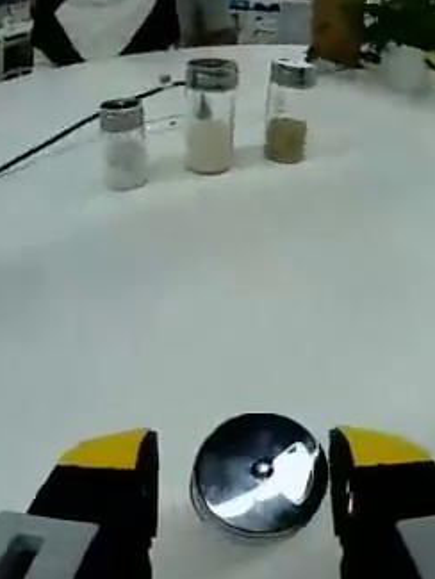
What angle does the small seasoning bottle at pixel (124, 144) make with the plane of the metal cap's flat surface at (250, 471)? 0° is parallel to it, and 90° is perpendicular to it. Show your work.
Ends: upper (122, 99); lower (127, 190)
Axis, lower to upper (right, down, forward): (0.03, -0.72, -0.69)
Other normal: (-0.05, -0.75, -0.66)
Result: 85 degrees.
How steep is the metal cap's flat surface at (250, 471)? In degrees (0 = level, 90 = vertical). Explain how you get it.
Normal (right, down, forward): (-0.05, -0.75, -0.66)
Up: (0.03, -0.69, -0.73)
Result: 7 degrees.
